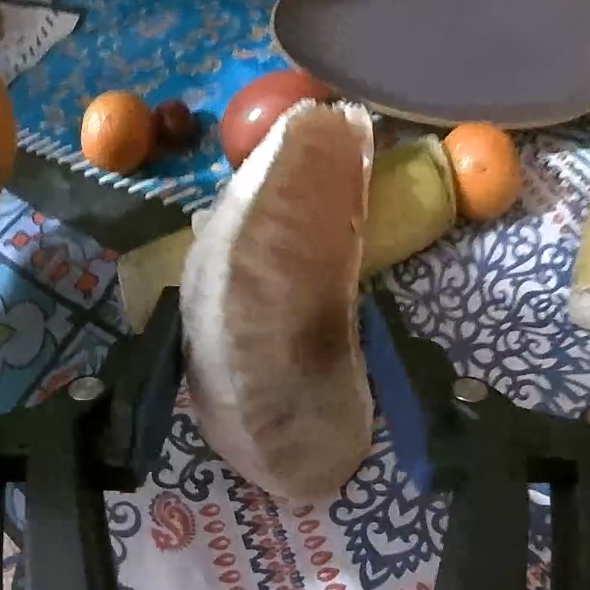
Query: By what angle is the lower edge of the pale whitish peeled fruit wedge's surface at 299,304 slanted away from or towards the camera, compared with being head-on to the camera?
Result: Towards the camera by 1 degree.
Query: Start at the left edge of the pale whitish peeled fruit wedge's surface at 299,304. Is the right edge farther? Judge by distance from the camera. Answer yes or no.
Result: Yes.
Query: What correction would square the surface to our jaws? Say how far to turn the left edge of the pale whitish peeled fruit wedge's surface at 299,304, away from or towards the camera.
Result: Turn it away from the camera by 34 degrees.
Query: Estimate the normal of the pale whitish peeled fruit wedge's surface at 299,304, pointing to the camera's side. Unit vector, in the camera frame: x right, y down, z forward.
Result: (0.60, -0.03, -0.80)
